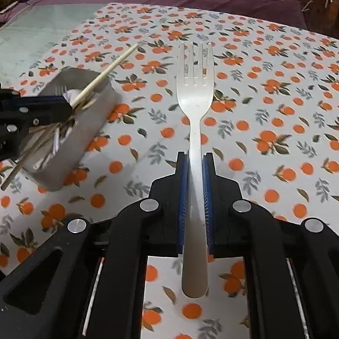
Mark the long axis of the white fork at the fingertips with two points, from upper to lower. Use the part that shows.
(192, 41) and (197, 297)
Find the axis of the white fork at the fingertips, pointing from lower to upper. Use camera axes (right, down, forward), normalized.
[0.04, -0.90, 0.43]
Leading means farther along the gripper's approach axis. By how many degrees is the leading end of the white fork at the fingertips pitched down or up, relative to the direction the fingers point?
Up by 34°.
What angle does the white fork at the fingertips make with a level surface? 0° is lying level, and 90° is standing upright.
3°.
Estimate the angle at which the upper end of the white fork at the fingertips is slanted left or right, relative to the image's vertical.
Left by 1°.
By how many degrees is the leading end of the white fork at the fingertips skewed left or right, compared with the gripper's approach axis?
Left by 1°.
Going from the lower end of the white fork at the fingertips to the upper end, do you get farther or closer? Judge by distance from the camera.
Farther.
